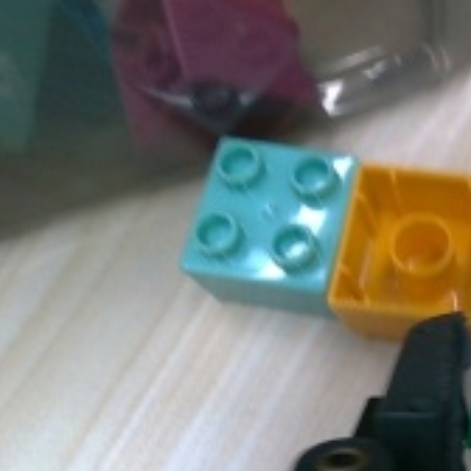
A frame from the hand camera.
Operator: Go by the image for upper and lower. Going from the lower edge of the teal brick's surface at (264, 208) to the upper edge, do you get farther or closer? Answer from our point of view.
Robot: Farther.
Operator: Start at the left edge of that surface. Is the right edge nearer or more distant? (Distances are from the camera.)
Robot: Nearer.
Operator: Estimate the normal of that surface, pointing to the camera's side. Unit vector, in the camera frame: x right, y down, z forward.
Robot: (-0.39, -0.37, -0.84)
